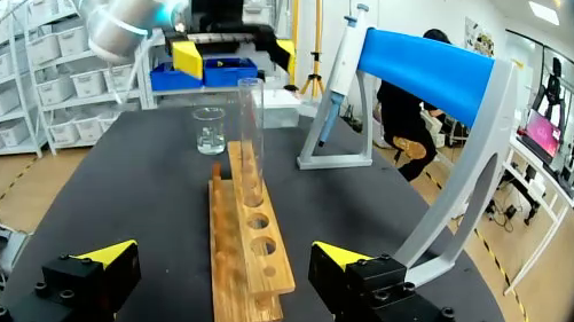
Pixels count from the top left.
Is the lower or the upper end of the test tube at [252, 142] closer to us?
upper

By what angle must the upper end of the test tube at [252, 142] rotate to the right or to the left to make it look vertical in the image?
turn it 1 degree right

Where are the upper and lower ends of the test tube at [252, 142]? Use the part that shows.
[249, 78] and [253, 206]

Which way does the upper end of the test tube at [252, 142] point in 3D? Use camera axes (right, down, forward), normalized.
x=0.06, y=-0.83, z=-0.55

